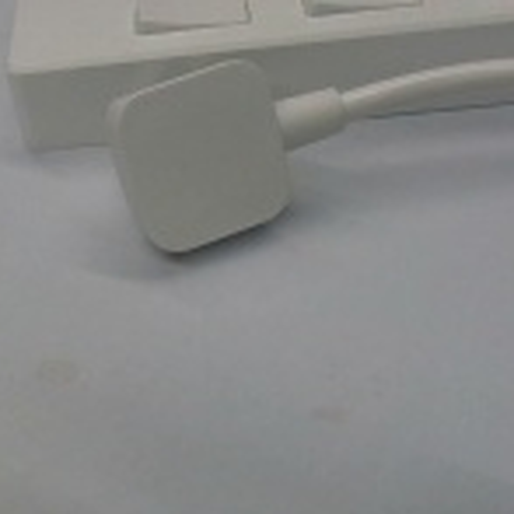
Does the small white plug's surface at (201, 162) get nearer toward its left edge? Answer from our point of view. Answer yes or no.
yes
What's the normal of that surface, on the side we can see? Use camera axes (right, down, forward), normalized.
x=0.32, y=0.24, z=-0.92
